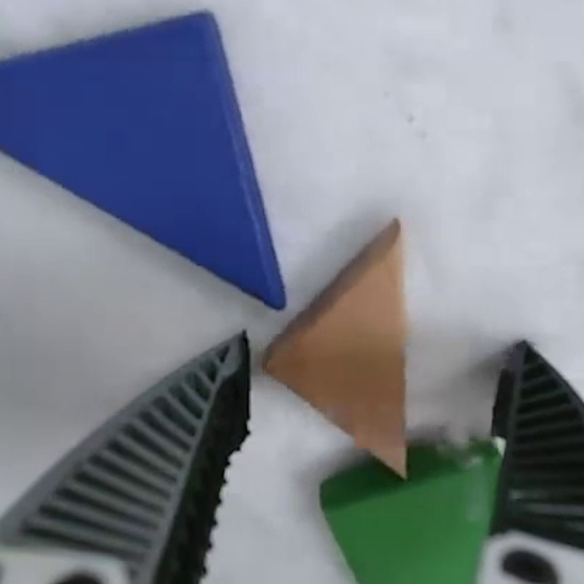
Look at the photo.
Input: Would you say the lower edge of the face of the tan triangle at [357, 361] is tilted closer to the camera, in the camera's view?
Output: no
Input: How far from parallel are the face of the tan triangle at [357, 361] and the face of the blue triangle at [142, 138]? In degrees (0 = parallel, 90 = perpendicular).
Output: 2 deg
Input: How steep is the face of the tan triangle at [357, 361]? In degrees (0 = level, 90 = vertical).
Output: 2 deg
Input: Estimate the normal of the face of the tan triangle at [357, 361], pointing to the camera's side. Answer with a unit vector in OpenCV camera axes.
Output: [0.01, 0.41, -0.91]
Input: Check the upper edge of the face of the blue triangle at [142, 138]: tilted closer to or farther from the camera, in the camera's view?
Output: closer to the camera
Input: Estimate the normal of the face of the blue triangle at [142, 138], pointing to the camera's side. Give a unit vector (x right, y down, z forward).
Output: [-0.01, 0.44, -0.90]
